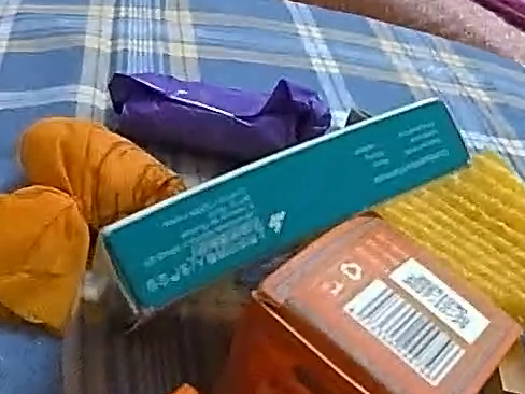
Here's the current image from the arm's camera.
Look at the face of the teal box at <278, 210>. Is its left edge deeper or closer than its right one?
closer
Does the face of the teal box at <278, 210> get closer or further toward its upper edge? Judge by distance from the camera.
further
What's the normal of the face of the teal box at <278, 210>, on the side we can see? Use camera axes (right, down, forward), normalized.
[0.28, -0.27, -0.92]
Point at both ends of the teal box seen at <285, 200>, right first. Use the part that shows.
<458, 126> and <115, 282>
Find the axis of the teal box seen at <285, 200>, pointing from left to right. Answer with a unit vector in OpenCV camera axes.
[0.84, -0.39, 0.37]
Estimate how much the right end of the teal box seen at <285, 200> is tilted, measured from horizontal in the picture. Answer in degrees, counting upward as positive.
24
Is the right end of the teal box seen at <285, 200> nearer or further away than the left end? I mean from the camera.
further away
